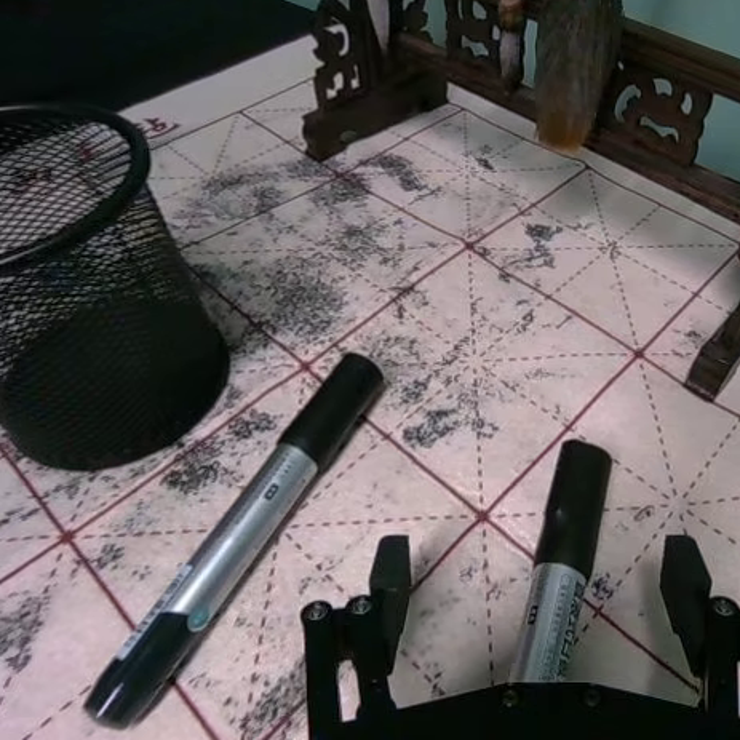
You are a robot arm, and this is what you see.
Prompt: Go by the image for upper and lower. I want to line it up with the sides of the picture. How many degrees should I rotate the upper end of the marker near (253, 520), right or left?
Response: turn it 37 degrees left

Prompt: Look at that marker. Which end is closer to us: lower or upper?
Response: the lower end

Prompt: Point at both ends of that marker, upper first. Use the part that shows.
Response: (371, 362) and (101, 723)

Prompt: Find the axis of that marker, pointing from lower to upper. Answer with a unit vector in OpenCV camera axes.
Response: (0.52, -0.71, 0.48)

